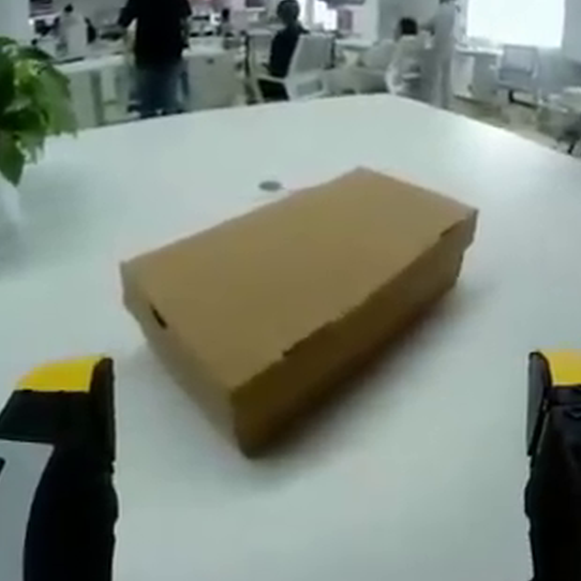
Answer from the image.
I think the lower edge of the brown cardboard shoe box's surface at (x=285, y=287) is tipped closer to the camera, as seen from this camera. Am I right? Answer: Yes
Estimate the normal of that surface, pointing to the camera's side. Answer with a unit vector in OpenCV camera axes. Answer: x=-0.02, y=-0.77, z=-0.64
